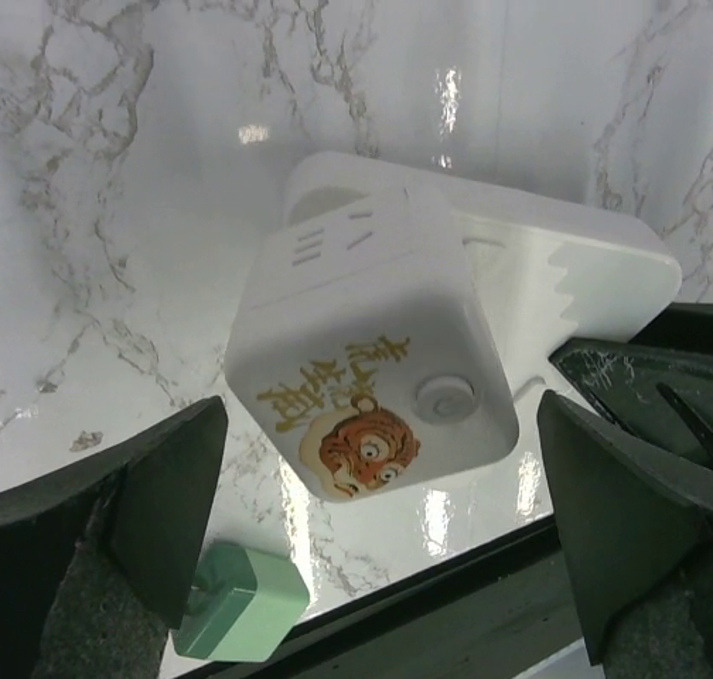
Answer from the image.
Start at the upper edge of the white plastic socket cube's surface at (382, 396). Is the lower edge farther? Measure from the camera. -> Yes.
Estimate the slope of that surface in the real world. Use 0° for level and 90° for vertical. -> 21°.
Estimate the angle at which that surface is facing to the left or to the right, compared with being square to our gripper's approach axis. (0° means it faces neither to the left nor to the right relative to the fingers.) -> 7° right.
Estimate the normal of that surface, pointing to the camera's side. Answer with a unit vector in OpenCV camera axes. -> [0.07, 0.50, -0.87]
